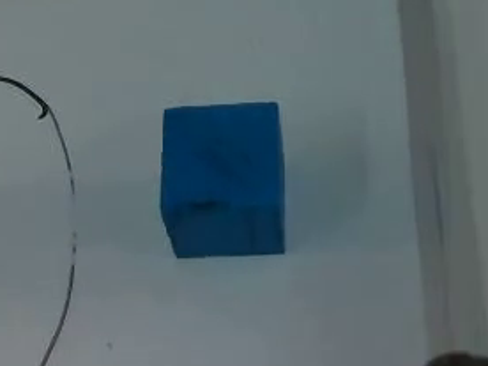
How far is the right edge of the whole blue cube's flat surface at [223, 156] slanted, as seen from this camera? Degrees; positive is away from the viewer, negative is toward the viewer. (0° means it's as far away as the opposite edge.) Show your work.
Normal (right, down, forward): x=-0.09, y=-0.44, z=-0.89
Result: -7
